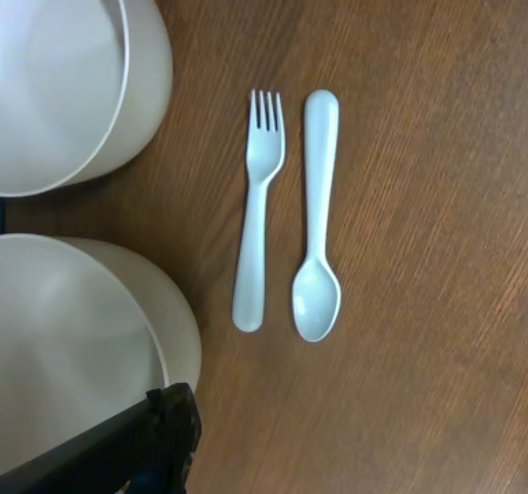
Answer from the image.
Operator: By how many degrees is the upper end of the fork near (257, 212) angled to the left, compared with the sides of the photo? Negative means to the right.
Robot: -7
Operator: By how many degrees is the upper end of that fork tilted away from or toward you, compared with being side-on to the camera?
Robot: toward me by 9°
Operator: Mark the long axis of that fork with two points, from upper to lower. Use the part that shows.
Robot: (272, 93) and (243, 331)
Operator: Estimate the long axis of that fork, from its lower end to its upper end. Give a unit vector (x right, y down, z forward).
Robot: x=0.12, y=-0.97, z=-0.21
